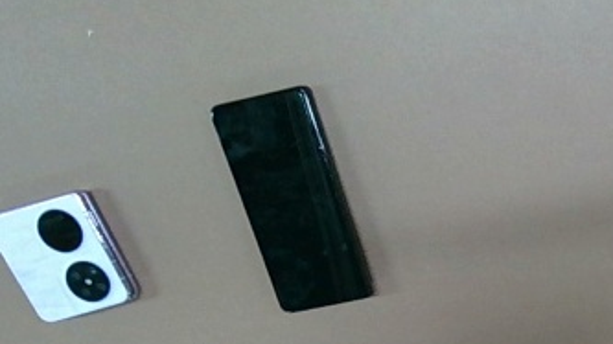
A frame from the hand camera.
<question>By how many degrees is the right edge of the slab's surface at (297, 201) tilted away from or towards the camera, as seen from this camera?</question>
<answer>21° towards the camera</answer>
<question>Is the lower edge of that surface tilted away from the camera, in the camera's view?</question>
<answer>Yes</answer>
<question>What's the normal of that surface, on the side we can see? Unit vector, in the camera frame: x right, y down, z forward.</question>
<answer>[-0.35, 0.15, -0.93]</answer>
